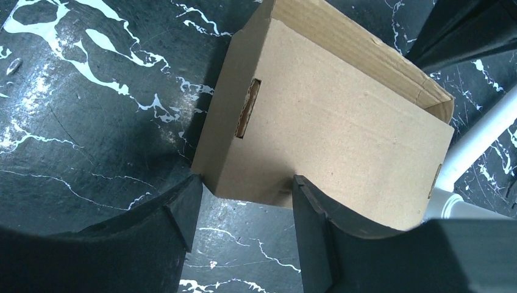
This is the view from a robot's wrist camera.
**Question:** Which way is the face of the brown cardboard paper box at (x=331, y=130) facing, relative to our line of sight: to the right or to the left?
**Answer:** Right.

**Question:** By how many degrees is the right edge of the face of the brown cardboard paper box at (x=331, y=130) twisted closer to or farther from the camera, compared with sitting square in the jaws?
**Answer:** 24° farther.

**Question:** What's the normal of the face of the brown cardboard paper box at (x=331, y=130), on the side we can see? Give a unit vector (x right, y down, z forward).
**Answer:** (0.42, 0.18, -0.89)

